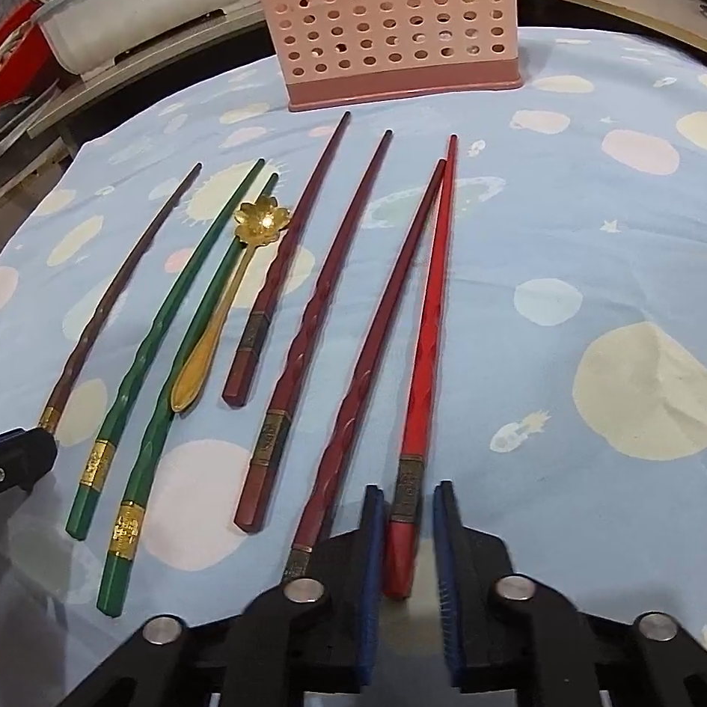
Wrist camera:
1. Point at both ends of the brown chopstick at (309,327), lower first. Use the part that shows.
(245,531) and (389,130)
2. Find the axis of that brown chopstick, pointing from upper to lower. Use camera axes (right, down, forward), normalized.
x=-0.21, y=0.78, z=-0.59
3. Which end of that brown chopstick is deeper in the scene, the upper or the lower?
Upper
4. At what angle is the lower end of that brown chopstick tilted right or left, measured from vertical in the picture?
20 degrees left
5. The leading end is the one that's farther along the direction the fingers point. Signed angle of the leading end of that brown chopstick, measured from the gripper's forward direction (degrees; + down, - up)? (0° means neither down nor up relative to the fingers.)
-41
